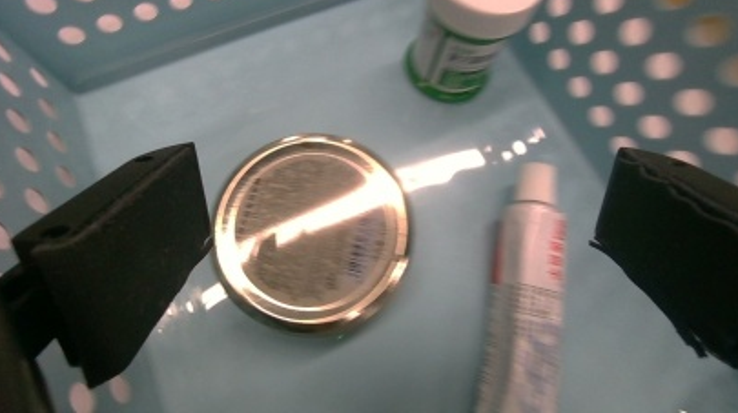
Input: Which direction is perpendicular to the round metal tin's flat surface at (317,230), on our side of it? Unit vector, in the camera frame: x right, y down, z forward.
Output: (0.05, -0.24, -0.97)
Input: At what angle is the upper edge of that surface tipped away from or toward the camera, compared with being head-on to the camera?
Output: 11 deg away from the camera
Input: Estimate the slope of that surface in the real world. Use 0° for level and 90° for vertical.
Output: 3 deg
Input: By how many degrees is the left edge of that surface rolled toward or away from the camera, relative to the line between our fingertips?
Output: 4 deg toward the camera
